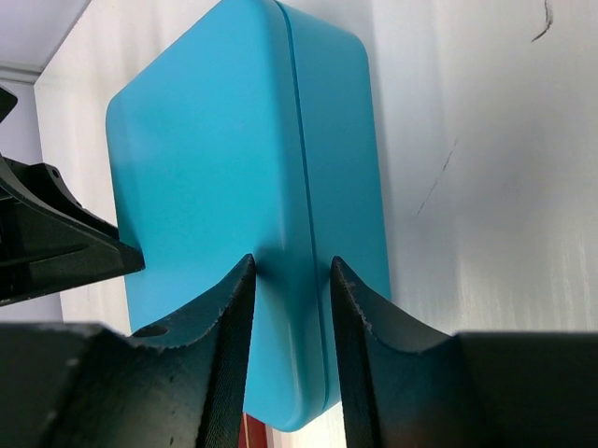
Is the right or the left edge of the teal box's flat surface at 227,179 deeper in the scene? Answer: The left edge
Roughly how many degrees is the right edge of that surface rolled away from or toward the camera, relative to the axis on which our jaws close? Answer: Toward the camera by 44 deg
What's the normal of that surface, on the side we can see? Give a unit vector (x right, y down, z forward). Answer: x=-0.70, y=0.10, z=-0.71
